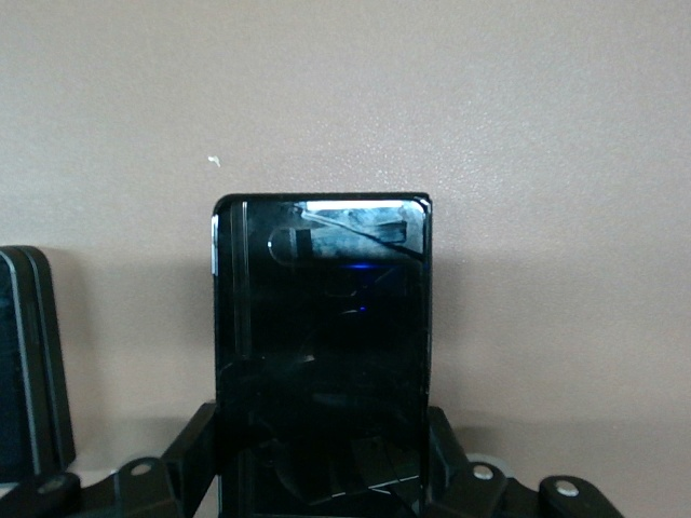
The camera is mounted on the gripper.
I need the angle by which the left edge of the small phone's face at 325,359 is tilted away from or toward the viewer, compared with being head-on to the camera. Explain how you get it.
Normal (right, down, forward): x=-0.05, y=0.07, z=-1.00
Result: 6 degrees away
